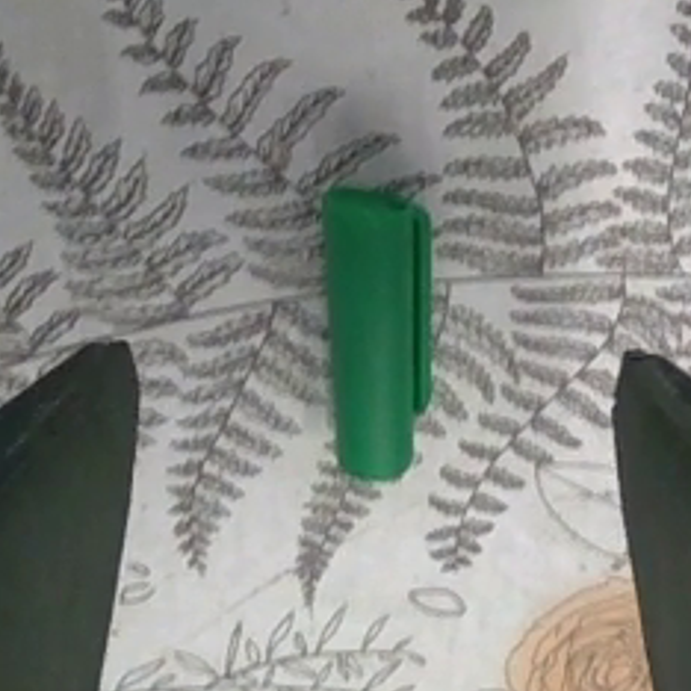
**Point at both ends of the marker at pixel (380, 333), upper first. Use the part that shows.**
(382, 189) and (378, 480)

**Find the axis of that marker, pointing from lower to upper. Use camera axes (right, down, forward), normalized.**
[0.00, -0.91, -0.41]

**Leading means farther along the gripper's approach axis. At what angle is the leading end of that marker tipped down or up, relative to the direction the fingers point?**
58° up

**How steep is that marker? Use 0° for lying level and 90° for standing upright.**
4°

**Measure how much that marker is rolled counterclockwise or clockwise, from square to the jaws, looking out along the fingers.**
1° clockwise

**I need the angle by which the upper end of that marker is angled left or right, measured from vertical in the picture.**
1° right

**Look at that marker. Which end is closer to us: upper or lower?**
upper

